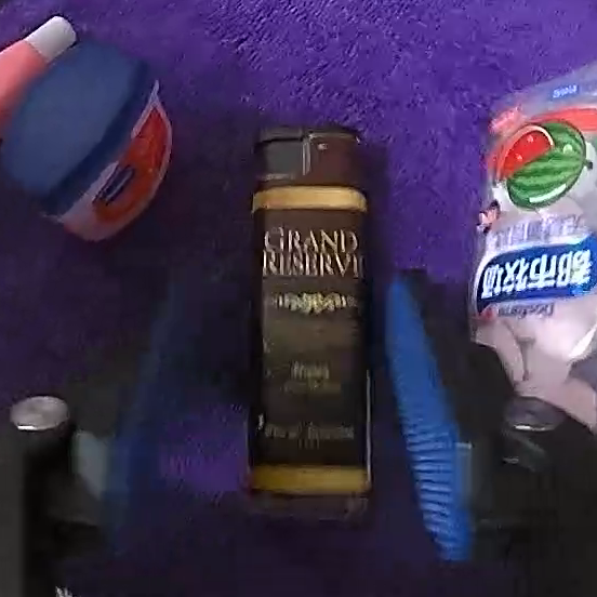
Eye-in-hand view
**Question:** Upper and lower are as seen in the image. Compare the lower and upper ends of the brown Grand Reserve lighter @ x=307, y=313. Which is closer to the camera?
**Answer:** Lower

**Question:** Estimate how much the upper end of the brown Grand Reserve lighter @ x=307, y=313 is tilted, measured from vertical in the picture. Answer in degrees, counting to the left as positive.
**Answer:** 1

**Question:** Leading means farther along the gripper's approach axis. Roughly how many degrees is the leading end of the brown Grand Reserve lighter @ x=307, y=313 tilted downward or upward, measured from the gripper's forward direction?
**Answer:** Up by 47°

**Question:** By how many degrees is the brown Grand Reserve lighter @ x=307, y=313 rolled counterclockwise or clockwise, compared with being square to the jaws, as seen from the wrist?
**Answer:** CCW by 1°

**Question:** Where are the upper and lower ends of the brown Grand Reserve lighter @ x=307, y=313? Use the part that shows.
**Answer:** x=303, y=126 and x=311, y=499

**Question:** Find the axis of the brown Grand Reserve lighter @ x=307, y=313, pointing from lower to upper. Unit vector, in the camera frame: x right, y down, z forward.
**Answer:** [-0.02, -0.97, 0.23]

